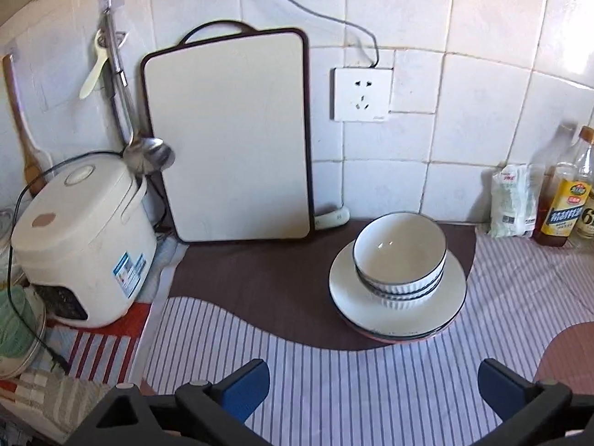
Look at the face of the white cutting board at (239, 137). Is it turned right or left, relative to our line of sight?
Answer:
left
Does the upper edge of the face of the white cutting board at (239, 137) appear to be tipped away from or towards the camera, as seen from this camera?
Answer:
towards
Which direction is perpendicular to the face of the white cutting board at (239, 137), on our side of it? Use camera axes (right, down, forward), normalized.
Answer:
[-0.12, 0.50, -0.86]
